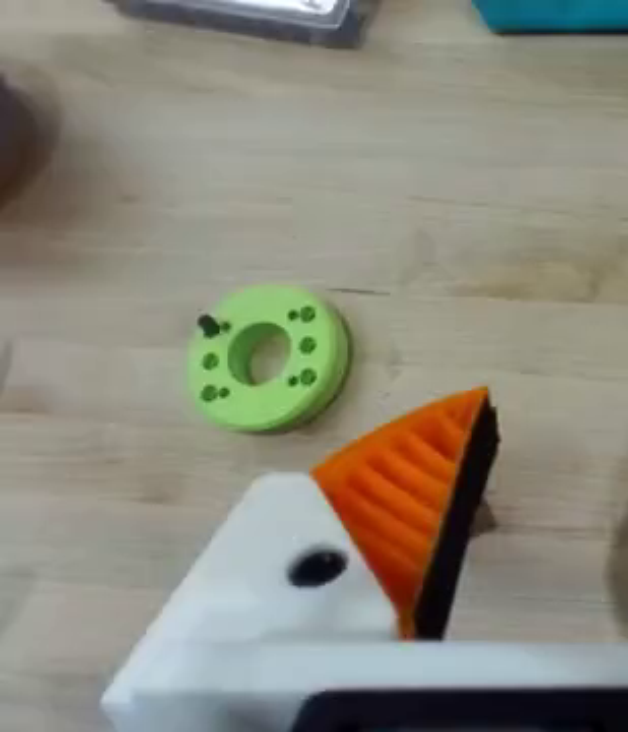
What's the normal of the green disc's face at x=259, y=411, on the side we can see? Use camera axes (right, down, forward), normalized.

[-0.47, -0.28, -0.84]

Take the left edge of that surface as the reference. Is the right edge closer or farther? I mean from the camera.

Closer

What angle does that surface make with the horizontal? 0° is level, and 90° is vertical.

1°

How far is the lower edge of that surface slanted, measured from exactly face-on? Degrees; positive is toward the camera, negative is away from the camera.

15

